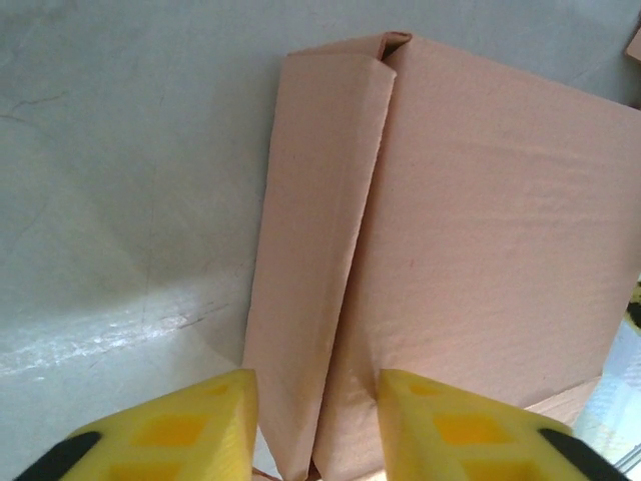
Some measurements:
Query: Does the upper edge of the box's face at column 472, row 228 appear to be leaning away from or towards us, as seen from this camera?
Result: towards
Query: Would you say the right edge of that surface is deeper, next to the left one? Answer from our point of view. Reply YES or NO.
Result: YES
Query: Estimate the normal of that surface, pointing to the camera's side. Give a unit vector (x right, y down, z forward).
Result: (0.52, 0.31, -0.80)
